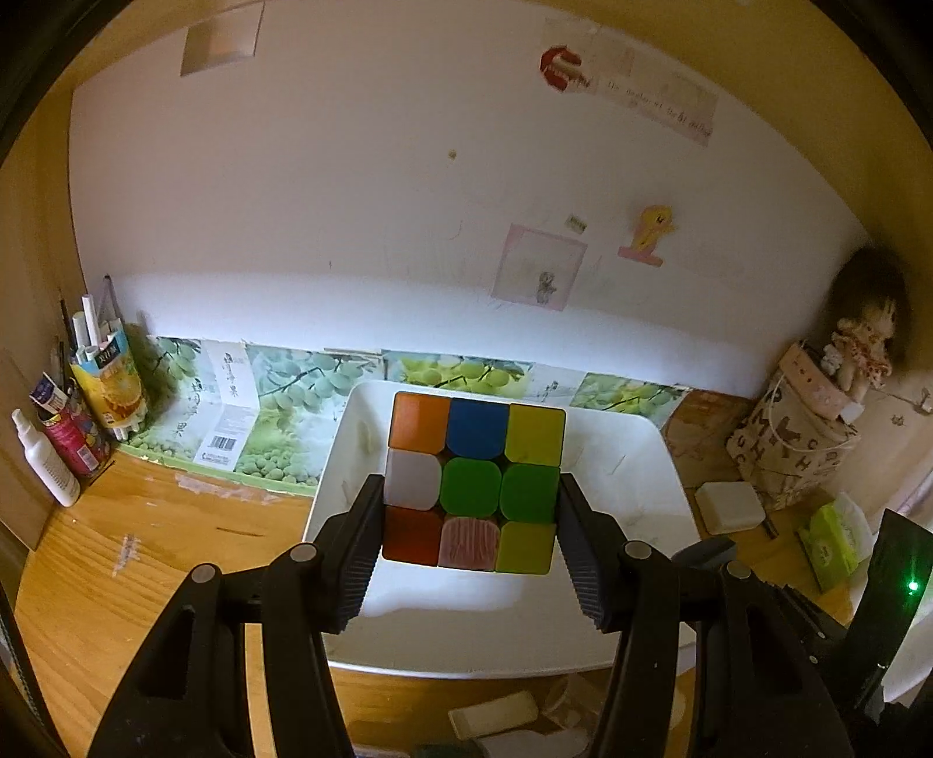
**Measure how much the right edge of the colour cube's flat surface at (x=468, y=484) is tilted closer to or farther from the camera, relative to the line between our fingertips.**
0°

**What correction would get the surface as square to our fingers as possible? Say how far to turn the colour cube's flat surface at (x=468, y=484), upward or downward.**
Turn it downward by 23°

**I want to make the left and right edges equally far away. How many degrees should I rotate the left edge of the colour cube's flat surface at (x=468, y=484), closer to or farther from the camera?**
Turn it farther from the camera by 1°

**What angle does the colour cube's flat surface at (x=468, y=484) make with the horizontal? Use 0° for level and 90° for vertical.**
43°

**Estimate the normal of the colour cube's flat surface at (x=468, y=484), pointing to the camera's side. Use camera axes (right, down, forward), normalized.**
(0.02, -0.16, -0.99)

